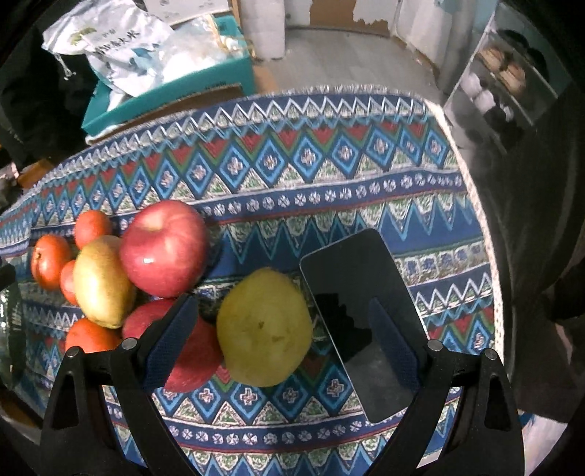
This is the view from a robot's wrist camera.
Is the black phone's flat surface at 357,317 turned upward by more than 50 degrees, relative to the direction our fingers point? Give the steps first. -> Normal (right, down, forward): x=-0.06, y=-0.30, z=-0.95
Fingers: x=-0.04, y=-0.26, z=0.96
Result: no
